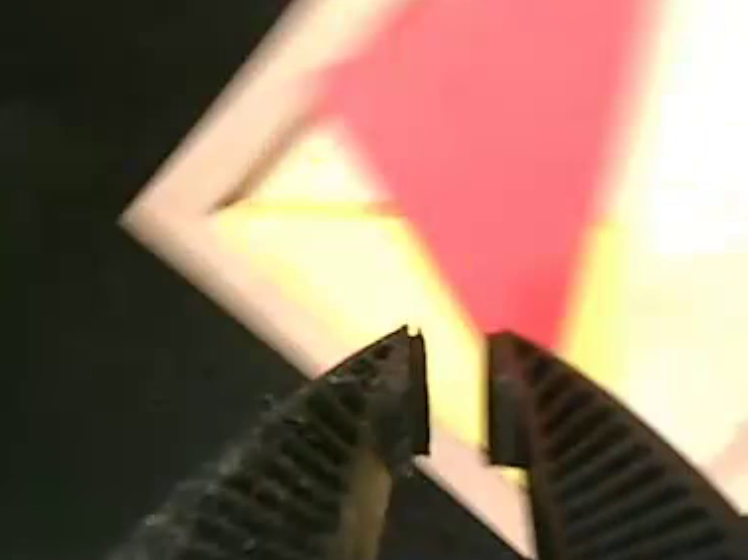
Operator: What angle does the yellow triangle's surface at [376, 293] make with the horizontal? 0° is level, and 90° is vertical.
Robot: 1°
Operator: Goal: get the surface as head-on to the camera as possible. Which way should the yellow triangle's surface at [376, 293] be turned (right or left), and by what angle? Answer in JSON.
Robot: {"turn": "right", "degrees": 8}
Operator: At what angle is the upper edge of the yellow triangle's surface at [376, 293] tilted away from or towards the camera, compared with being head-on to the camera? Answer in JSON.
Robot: {"direction": "towards", "degrees": 24}
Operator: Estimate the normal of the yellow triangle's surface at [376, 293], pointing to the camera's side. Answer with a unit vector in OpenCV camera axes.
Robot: [-0.13, 0.39, -0.91]
